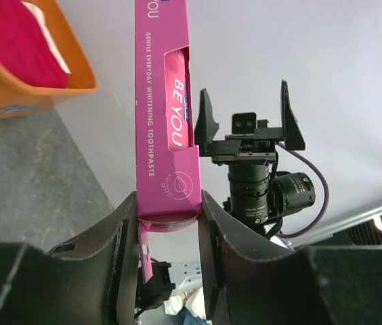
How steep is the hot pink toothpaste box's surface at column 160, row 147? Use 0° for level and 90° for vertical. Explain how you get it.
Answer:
Normal (right, down, forward): [0.00, -0.29, -0.96]
Up: [0.91, -0.40, -0.09]
Result: 78°
